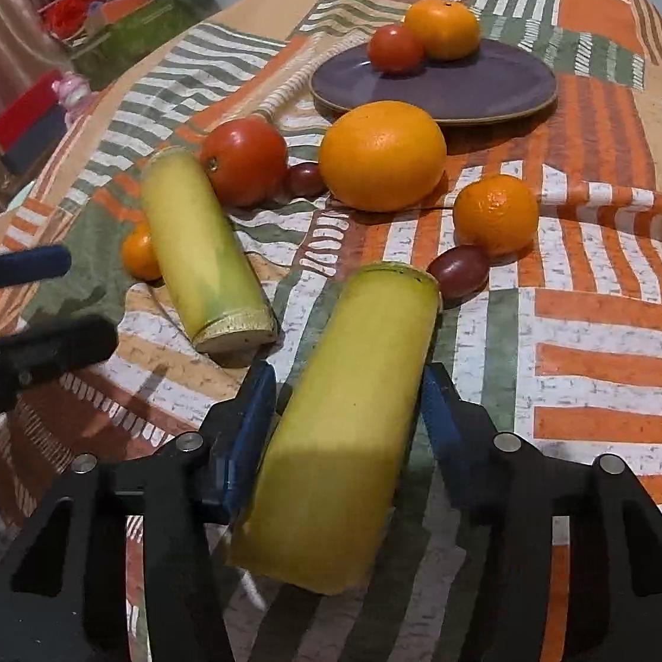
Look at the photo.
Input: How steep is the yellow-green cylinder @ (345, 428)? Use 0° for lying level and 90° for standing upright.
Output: 14 degrees.
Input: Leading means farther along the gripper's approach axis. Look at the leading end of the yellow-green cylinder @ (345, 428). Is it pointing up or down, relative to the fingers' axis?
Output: Up.
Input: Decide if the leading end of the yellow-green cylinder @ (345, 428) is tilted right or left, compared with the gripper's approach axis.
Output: Right.
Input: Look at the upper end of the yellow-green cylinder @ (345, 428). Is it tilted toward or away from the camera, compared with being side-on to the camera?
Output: Away.
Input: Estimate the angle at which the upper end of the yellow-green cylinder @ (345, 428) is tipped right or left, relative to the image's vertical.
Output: Right by 19 degrees.
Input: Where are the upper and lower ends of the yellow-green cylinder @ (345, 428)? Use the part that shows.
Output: (399, 262) and (285, 587)
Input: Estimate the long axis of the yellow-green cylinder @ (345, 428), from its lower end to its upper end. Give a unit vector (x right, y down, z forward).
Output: [0.32, -0.74, 0.59]
